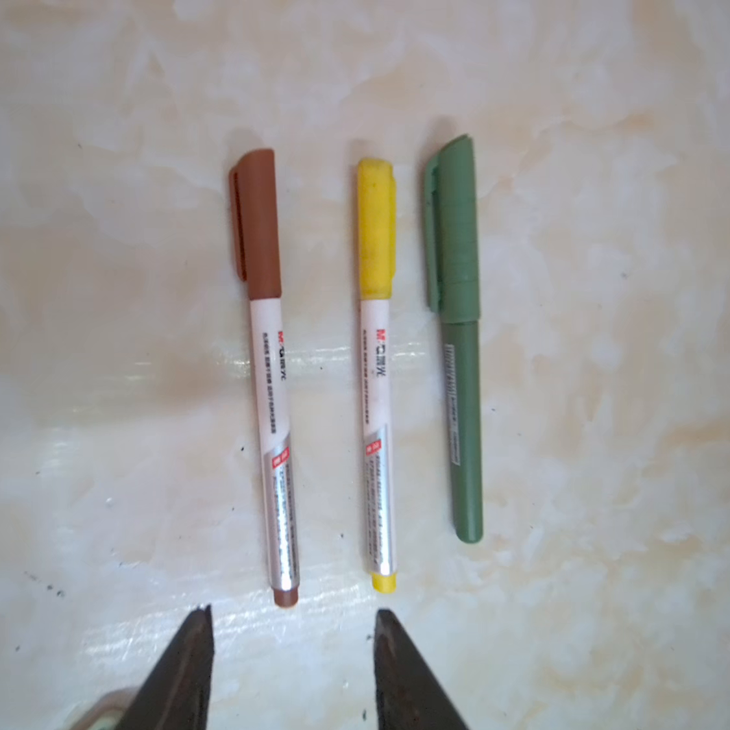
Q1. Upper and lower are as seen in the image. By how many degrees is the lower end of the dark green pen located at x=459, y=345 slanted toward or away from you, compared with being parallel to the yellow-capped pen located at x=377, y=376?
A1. 4 degrees away

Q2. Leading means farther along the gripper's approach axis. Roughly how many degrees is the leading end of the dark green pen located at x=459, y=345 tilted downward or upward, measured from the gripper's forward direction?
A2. 73 degrees up

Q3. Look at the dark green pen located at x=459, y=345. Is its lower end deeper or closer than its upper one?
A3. deeper

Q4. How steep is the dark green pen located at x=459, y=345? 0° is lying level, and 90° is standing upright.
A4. 1 degree

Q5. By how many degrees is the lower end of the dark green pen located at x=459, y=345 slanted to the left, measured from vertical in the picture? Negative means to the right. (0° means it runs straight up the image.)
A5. -4

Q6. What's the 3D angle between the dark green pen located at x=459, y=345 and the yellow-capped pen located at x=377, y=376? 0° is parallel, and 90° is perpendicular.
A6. 6 degrees

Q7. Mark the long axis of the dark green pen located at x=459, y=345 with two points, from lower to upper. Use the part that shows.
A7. x=471, y=542 and x=446, y=139

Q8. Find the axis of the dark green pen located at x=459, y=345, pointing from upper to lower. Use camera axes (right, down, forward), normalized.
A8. x=0.10, y=0.98, z=0.16

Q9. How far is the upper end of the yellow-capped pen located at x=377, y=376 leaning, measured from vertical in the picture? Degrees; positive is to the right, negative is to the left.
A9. -1

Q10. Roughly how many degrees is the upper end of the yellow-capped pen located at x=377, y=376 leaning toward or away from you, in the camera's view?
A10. 9 degrees toward

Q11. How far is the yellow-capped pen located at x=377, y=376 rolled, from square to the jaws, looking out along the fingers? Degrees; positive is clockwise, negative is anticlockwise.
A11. -2

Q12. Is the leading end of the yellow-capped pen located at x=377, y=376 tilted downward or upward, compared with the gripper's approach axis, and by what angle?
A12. 71 degrees up

